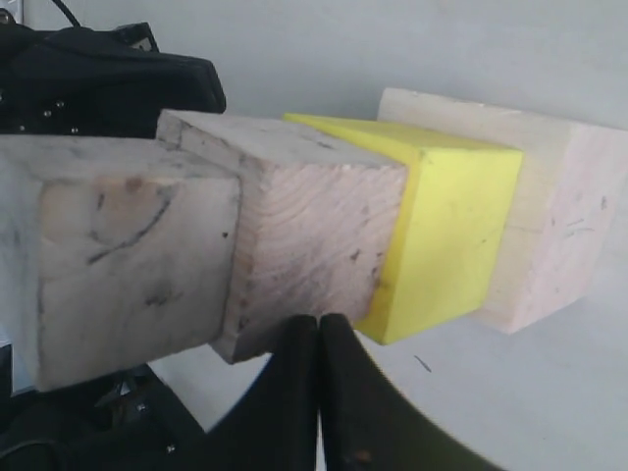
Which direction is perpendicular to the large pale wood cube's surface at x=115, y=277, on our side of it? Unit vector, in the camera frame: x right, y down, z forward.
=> (0.68, 0.31, -0.67)
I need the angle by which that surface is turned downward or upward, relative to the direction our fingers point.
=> Down by 1 degree.
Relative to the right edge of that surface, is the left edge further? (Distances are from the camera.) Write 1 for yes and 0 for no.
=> 0
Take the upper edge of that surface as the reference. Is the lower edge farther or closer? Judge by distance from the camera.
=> Farther.
